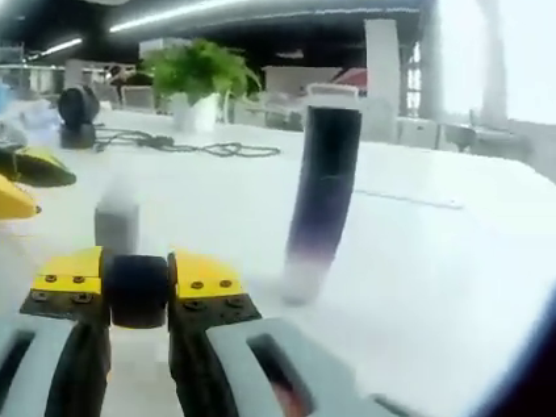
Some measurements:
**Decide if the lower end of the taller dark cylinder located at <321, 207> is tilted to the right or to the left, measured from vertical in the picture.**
left

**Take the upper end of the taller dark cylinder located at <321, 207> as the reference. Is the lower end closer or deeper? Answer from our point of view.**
deeper

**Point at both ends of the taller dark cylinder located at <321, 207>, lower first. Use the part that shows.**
<292, 303> and <335, 107>

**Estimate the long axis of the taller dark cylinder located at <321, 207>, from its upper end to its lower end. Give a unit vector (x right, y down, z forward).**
x=-0.15, y=0.92, z=0.36

